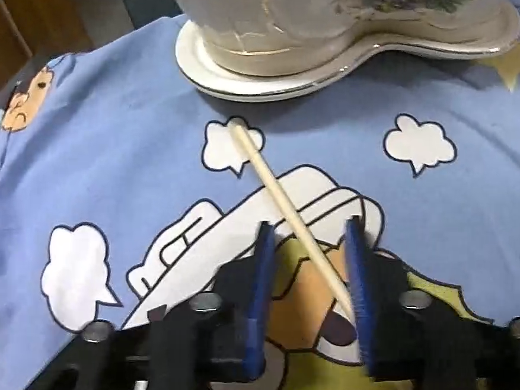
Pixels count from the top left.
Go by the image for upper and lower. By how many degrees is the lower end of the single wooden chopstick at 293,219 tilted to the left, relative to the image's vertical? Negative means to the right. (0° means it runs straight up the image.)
-32
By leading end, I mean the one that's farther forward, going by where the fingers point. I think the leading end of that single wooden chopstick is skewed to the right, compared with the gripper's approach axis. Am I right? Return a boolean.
false
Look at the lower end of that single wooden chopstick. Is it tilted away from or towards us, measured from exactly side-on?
towards
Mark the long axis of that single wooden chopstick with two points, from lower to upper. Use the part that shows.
356,315 and 234,121
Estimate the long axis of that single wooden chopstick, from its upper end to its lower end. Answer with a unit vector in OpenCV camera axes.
[0.44, 0.76, -0.47]
